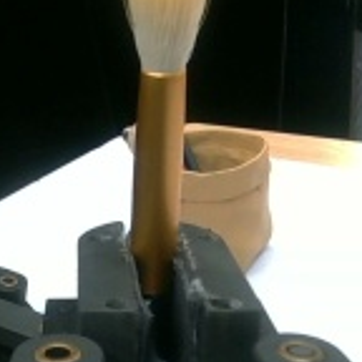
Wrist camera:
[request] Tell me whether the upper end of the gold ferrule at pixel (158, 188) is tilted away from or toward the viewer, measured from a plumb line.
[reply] away
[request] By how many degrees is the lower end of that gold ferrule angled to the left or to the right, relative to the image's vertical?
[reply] 3° left
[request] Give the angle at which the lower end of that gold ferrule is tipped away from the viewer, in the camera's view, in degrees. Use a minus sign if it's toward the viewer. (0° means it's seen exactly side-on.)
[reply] 14
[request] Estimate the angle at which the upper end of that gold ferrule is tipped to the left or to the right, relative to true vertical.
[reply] 12° right
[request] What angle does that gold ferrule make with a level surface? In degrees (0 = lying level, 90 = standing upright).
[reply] 74°
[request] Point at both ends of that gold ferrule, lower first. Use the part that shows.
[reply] (152, 295) and (164, 73)
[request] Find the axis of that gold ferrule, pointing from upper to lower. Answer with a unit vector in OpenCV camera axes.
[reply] (-0.06, 0.97, 0.22)
